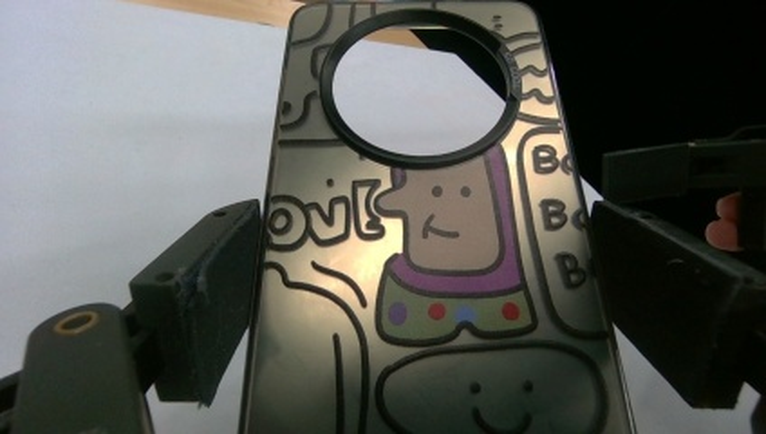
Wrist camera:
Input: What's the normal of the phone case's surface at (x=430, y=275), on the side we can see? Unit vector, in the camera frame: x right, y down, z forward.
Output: [-0.01, -0.41, -0.91]
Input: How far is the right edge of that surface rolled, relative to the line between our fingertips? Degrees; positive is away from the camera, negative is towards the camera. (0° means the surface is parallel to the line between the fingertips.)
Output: -1
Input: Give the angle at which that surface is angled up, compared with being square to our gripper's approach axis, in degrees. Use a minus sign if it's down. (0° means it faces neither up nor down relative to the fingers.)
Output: 42
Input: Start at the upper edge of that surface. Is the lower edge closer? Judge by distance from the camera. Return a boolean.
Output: true
